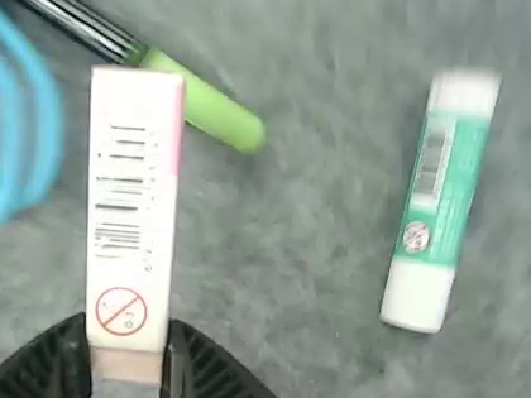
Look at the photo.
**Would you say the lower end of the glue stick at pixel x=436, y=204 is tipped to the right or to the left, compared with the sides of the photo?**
to the left

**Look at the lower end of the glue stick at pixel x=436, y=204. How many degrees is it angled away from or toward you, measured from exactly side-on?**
away from me by 1°

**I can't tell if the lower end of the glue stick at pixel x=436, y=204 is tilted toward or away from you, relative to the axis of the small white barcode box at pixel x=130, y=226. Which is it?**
toward me

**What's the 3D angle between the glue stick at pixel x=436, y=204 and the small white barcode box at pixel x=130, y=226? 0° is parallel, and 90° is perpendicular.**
8°

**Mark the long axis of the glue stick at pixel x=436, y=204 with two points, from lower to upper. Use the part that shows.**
x=408, y=329 and x=467, y=69

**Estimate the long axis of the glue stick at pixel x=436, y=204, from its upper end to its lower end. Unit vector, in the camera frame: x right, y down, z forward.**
(-0.17, 0.98, 0.05)

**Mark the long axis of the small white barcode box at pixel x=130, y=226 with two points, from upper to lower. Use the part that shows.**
x=137, y=68 and x=123, y=381

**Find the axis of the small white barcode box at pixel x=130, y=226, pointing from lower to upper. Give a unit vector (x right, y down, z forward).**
(0.10, -0.98, -0.18)

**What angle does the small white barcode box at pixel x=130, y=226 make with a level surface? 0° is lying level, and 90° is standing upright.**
9°

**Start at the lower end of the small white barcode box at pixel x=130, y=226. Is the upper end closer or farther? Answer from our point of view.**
closer

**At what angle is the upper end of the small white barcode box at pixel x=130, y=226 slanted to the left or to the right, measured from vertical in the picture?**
to the right by 3°

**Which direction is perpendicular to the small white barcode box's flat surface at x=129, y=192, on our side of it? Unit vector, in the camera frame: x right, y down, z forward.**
(0.16, 0.18, -0.97)

